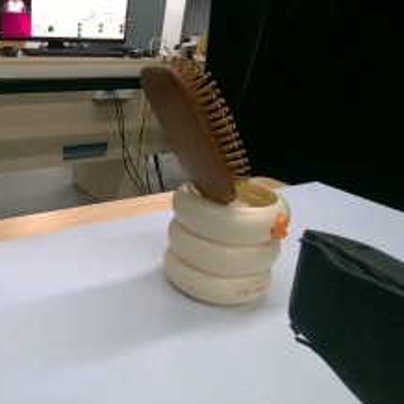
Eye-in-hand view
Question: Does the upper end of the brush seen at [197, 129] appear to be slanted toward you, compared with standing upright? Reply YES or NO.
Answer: YES

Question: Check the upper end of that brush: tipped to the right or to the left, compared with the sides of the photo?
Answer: To the left

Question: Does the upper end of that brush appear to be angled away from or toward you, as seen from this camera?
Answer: Toward me

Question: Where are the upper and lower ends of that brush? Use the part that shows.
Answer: [161, 57] and [233, 200]

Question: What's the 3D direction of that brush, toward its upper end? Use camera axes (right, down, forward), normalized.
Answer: x=-0.40, y=-0.78, z=-0.48

